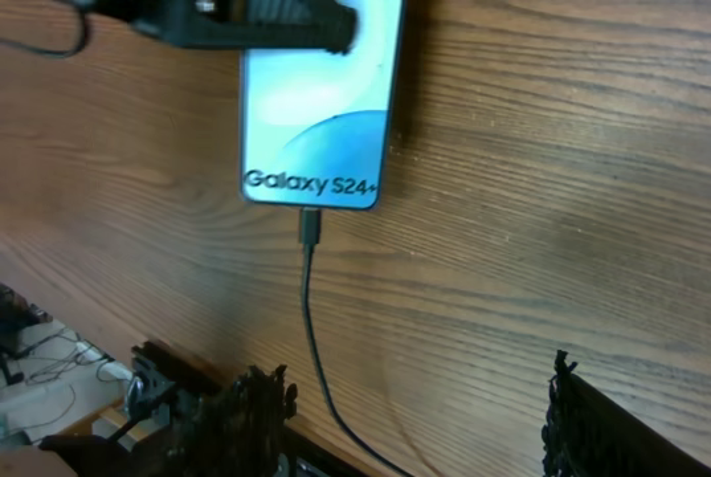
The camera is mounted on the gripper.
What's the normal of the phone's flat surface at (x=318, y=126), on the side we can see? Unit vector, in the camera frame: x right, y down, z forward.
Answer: [-0.06, 0.29, -0.95]
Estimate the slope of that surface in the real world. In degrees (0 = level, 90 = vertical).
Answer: 34°.
